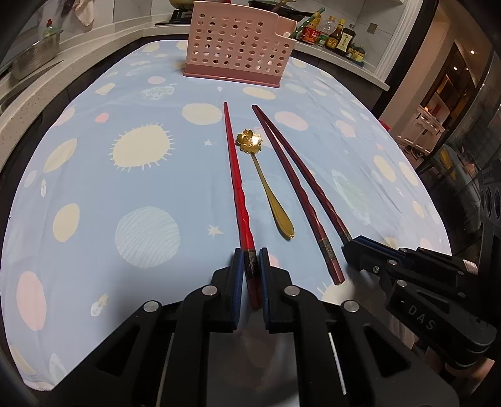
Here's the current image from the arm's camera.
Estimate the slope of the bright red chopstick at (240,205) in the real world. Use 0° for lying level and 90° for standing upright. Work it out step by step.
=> Ends: upper (225,102); lower (258,308)
Axis, lower to upper (right, down, forward): (-0.16, -0.83, 0.53)
Up: (0.23, -0.53, -0.81)
Result: 1 degree
